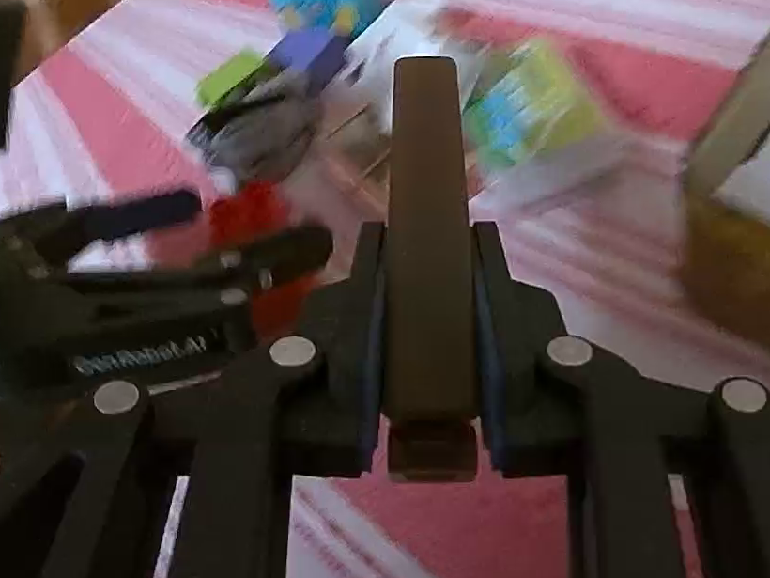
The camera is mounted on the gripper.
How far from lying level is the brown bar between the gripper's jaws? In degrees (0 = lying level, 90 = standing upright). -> 6 degrees
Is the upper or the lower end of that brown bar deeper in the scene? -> upper
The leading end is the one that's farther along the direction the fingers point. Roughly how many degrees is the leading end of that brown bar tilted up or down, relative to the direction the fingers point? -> 28 degrees up
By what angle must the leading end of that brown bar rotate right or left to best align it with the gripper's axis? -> turn it 1 degree left
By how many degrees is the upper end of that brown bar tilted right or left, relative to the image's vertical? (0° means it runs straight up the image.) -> 1 degree right
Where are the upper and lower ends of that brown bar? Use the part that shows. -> <431, 56> and <427, 482>
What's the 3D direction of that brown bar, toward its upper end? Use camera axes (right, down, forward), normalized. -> x=0.05, y=-0.89, z=0.46
